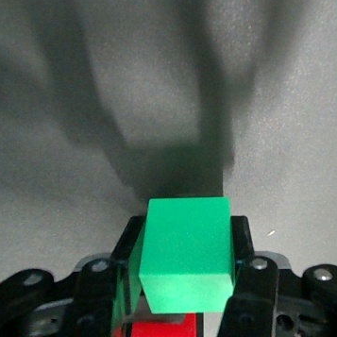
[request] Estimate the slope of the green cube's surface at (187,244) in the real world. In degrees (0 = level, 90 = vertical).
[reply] 85°.
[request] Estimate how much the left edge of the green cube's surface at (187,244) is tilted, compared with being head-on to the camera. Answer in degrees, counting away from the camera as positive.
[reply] 3
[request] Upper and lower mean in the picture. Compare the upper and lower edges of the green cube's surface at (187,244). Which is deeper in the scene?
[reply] Upper.
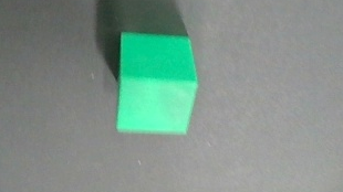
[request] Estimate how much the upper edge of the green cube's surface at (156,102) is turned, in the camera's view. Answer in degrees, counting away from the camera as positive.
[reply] -43
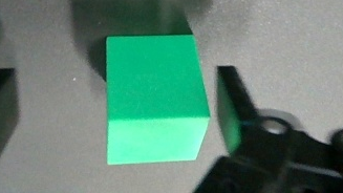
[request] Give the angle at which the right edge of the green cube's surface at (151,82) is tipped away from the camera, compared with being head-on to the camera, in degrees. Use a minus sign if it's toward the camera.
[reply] 4
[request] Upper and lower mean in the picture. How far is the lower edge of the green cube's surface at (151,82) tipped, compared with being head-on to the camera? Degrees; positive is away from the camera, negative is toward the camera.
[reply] -28
